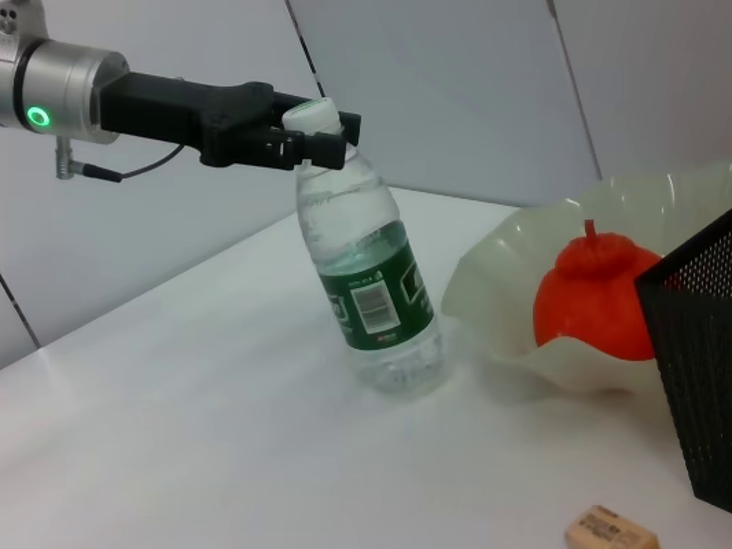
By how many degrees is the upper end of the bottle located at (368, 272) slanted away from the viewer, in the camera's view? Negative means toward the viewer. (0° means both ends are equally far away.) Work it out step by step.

Ends: upper (323, 154); lower (414, 394)
Axis, lower to upper (right, down, forward): [-0.34, -0.91, -0.25]
Result: -15

